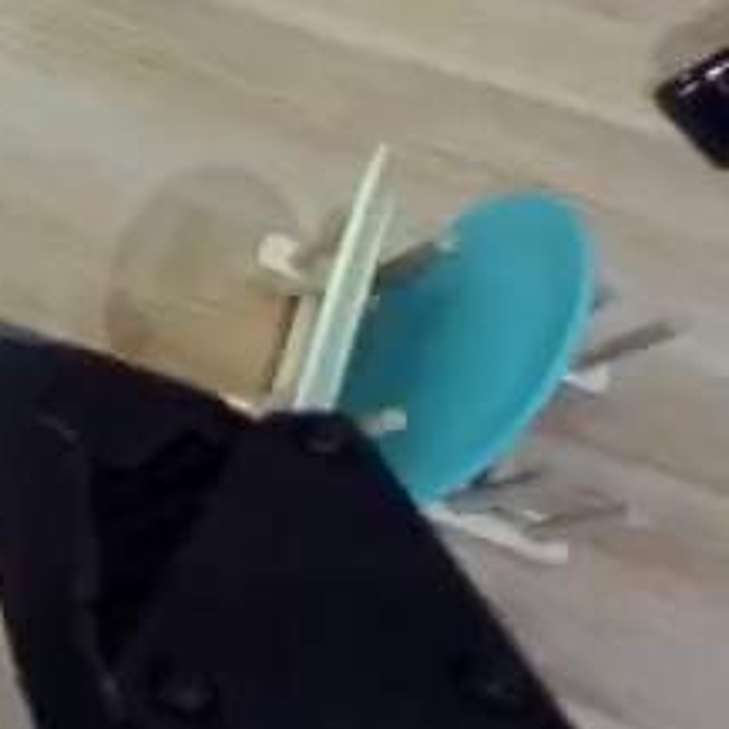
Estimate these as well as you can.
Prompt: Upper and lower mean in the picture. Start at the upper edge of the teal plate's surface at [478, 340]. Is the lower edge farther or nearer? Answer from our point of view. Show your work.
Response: Normal (right, down, forward): x=-0.78, y=-0.43, z=-0.45
Result: nearer

